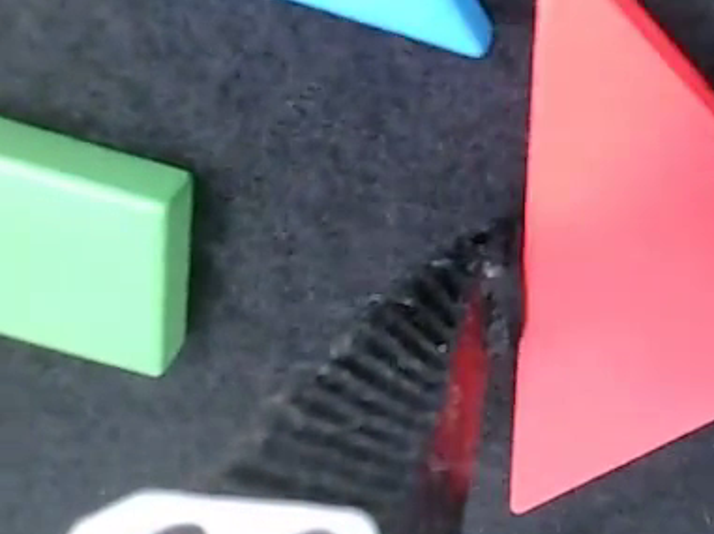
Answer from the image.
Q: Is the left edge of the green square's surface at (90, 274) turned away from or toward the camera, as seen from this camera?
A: away
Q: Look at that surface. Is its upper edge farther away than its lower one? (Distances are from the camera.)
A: no
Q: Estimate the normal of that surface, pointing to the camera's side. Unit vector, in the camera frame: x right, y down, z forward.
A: x=-0.35, y=0.65, z=-0.68
